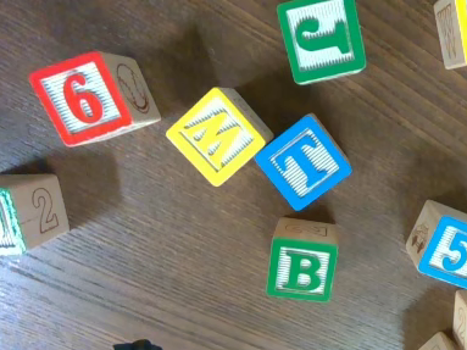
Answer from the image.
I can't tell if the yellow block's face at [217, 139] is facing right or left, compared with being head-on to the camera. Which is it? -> left
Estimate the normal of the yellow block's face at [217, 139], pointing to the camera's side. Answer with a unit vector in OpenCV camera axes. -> (-0.23, 0.19, -0.95)
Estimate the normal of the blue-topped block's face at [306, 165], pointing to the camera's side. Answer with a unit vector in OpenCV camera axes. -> (-0.22, 0.19, -0.96)
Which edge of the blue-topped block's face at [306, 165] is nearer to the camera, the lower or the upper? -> upper
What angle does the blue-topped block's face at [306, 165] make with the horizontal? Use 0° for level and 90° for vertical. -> 0 deg
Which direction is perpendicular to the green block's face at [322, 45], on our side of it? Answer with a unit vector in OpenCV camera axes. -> (-0.23, 0.20, -0.95)
